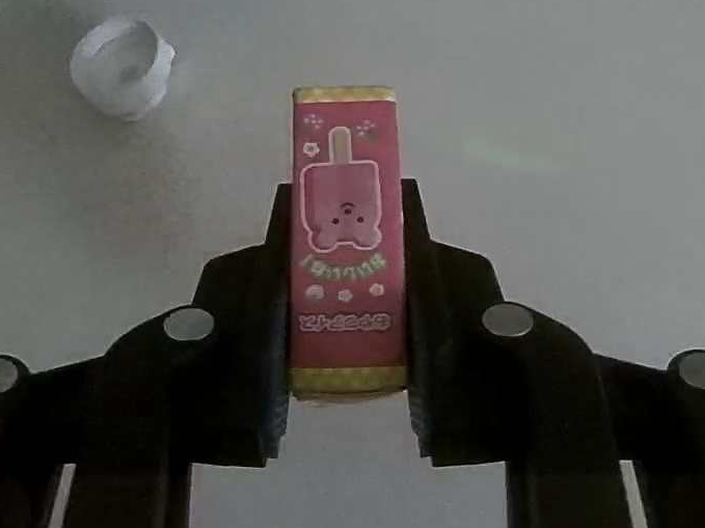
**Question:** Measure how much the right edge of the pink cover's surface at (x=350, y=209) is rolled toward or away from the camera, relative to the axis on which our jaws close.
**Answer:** 6° away from the camera

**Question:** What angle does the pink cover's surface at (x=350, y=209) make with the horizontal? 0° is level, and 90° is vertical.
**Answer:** 15°

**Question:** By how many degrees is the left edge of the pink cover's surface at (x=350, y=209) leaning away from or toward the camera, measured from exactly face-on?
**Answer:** 7° toward the camera

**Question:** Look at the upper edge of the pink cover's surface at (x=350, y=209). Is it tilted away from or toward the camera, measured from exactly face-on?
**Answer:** Away from the camera

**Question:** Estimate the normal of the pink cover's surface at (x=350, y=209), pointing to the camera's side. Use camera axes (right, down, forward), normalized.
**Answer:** (0.13, -0.25, -0.96)

